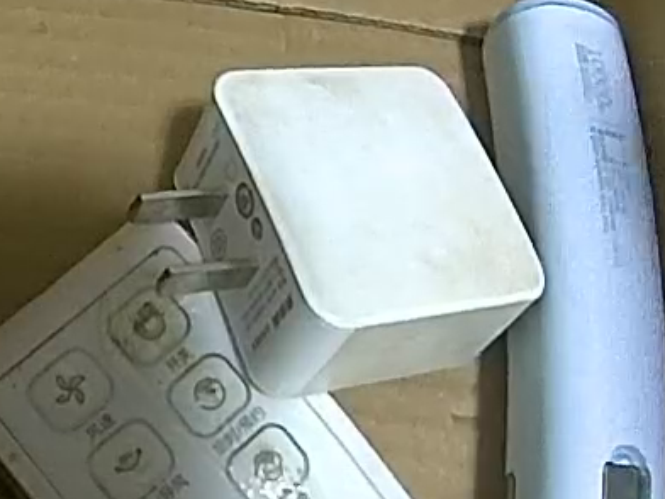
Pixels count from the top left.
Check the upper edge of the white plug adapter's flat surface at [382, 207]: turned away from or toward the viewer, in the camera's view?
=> Away.
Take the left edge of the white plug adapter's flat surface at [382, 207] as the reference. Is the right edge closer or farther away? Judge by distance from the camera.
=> Farther away.
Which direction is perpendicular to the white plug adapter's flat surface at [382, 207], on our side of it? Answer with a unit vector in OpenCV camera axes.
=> (0.44, -0.52, -0.74)
